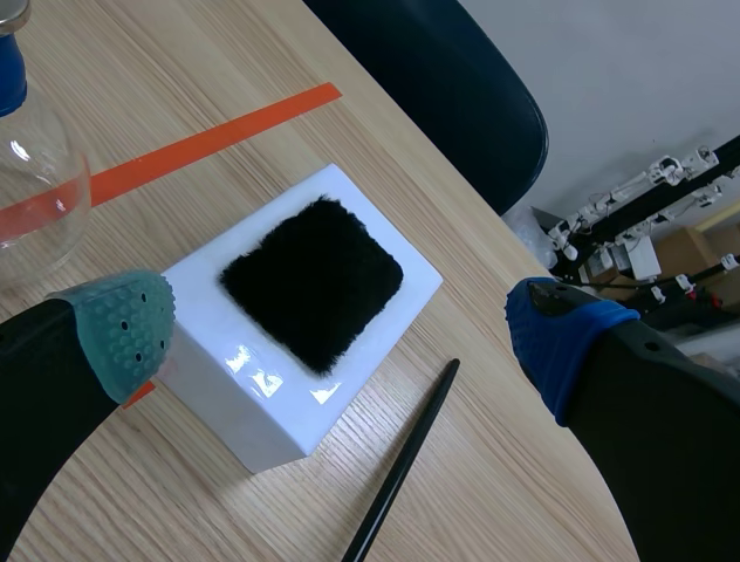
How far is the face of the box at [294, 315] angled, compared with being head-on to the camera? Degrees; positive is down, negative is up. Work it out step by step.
Normal (right, down, forward): (0.46, -0.41, -0.79)
Result: -21

